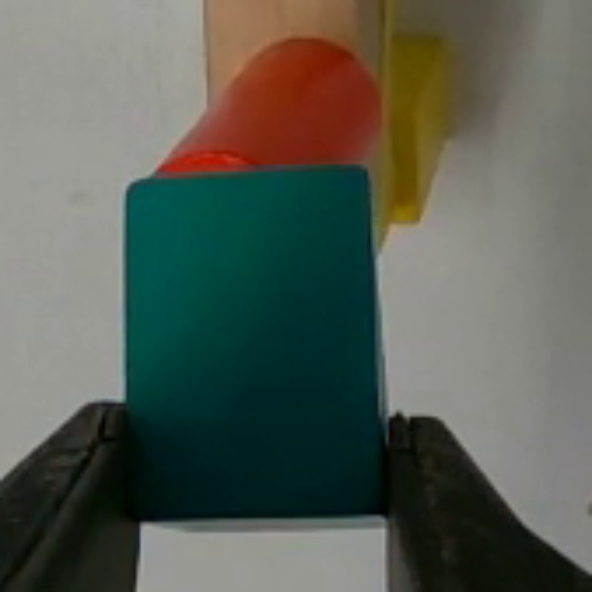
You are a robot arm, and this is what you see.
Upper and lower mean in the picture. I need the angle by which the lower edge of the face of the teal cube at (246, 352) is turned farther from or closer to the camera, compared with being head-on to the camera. 1 degree closer to the camera
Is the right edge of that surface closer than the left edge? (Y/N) Y
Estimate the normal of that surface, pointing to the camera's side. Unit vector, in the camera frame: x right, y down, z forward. x=-0.14, y=-0.06, z=-0.99
